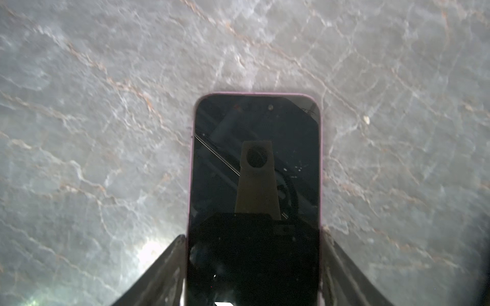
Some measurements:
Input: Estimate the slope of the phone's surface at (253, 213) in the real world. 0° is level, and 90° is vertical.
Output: 1°
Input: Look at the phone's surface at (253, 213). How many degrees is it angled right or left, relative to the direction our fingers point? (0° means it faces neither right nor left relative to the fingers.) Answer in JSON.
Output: {"direction": "none", "degrees": 0}
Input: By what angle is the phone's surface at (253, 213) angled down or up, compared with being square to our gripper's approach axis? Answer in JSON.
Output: {"direction": "up", "degrees": 31}
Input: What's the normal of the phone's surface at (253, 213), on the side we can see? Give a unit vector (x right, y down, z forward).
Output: x=-0.02, y=-0.05, z=-1.00
